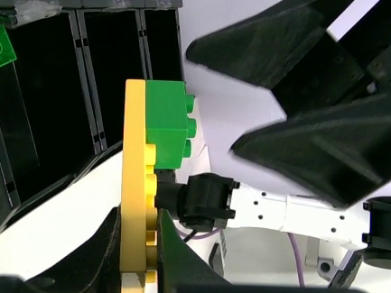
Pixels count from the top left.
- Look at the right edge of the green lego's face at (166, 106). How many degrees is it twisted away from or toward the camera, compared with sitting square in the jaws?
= 2 degrees away from the camera
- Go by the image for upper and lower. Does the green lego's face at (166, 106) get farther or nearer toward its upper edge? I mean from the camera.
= farther
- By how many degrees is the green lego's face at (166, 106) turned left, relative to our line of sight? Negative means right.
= -5
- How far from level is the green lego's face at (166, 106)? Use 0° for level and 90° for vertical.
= 69 degrees
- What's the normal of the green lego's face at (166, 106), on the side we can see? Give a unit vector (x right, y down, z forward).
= (0.13, -0.62, -0.78)
